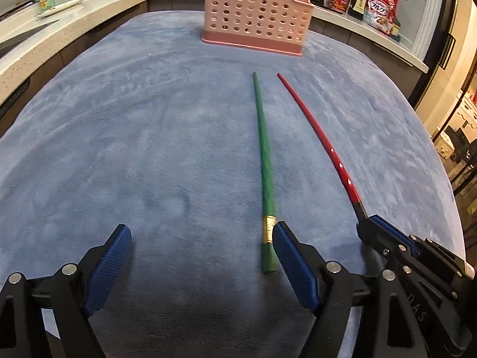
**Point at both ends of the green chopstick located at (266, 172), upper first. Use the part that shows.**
(254, 72) and (268, 273)

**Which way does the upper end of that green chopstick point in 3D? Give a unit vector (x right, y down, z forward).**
[0.02, -0.83, 0.56]

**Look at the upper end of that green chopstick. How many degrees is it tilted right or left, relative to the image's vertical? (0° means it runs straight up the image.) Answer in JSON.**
{"direction": "left", "degrees": 4}

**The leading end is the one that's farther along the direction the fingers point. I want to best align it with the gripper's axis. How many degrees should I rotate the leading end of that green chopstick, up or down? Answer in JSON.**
{"turn": "down", "degrees": 38}

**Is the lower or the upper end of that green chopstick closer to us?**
The lower end.

